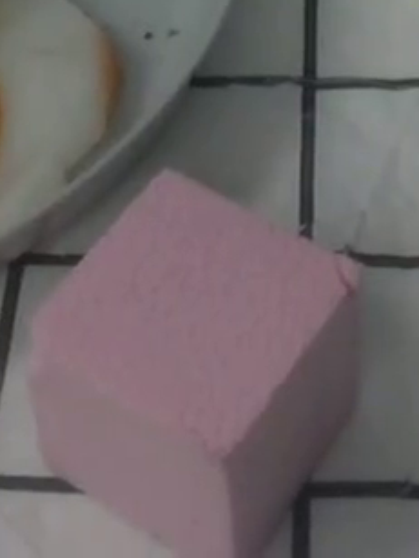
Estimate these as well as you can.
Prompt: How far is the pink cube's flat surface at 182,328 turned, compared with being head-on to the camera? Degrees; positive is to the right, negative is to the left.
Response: -6

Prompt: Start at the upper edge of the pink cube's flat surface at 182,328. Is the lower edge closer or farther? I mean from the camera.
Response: Closer.

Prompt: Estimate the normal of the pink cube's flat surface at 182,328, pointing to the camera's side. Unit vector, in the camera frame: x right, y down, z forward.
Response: [-0.08, -0.55, -0.83]

